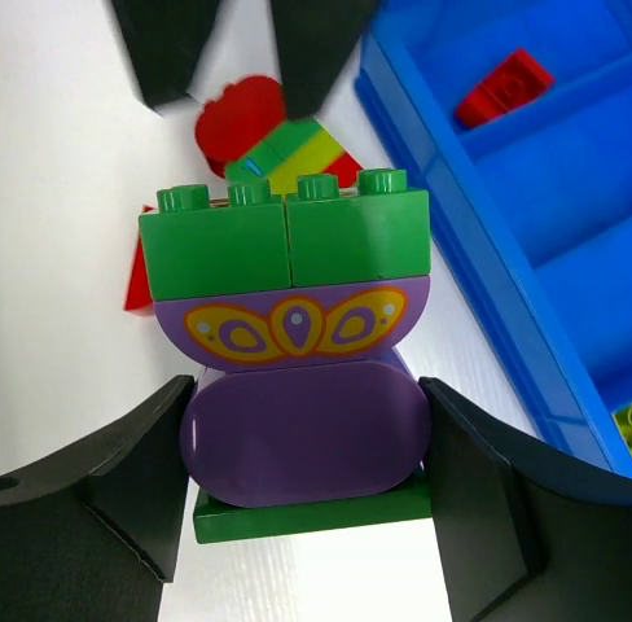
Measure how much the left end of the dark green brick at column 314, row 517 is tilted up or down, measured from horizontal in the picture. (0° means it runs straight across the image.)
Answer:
6 degrees down.
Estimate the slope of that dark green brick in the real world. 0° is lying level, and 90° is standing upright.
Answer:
0 degrees.
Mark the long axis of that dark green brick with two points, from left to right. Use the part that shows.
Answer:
column 195, row 530 and column 430, row 503
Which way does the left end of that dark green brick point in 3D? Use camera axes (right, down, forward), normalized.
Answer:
x=-0.99, y=0.11, z=-0.02
